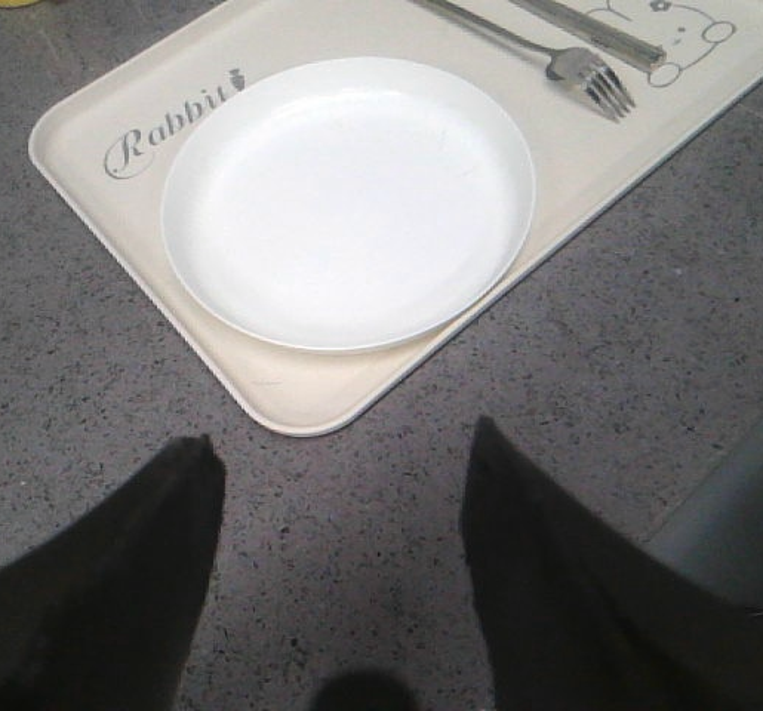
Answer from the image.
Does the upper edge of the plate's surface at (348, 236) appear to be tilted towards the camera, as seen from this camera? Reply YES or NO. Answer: NO
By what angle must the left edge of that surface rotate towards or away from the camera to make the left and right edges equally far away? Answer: turn it 8 degrees towards the camera
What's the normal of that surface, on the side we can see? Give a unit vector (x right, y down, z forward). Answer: (-0.07, -0.46, -0.89)
